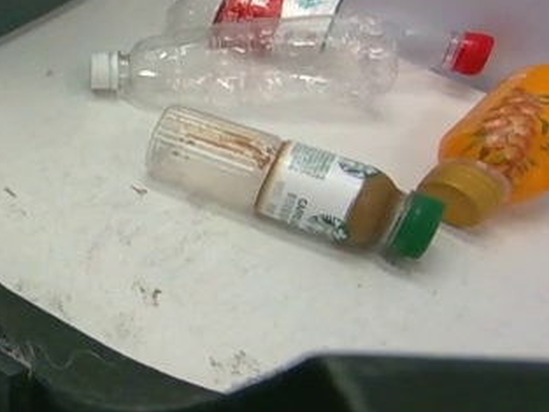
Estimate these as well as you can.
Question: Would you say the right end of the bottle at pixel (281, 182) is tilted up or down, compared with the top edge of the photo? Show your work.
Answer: Ends: right (432, 240); left (153, 132)
Result: Down.

